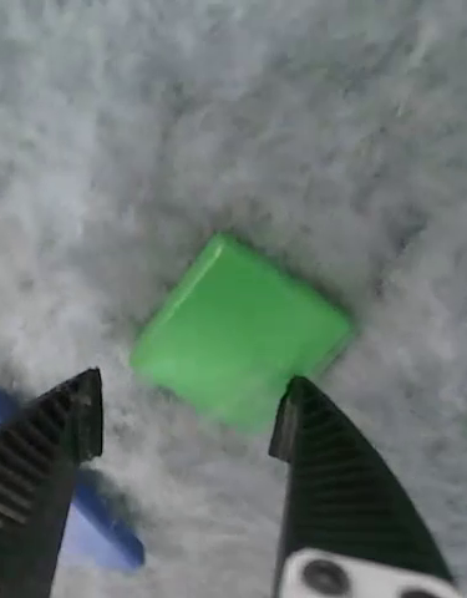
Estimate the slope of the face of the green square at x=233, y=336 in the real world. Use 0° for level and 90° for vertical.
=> 3°
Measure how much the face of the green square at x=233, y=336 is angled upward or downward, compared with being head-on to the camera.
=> down by 34°
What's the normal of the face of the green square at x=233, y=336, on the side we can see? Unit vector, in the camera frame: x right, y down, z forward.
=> x=0.10, y=0.49, z=-0.86
